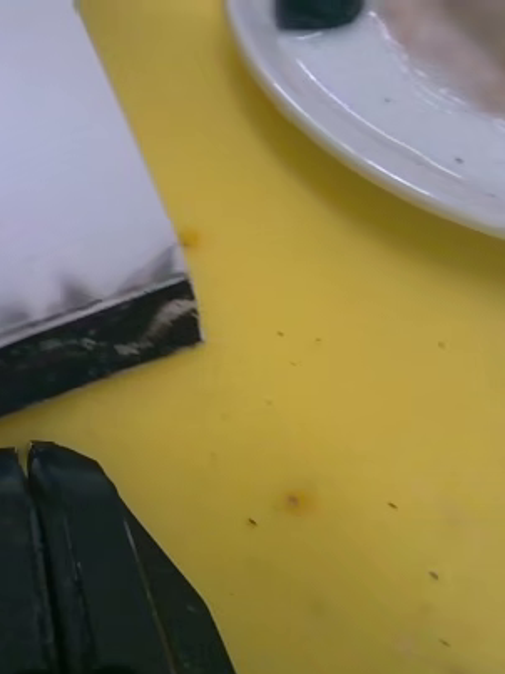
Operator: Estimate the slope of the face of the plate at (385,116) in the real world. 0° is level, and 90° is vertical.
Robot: 12°
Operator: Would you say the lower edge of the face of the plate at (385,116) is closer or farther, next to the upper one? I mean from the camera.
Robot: closer
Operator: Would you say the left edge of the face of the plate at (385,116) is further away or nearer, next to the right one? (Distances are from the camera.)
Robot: nearer
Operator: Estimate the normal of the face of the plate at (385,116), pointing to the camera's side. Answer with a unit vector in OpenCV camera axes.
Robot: x=0.14, y=-0.34, z=-0.93
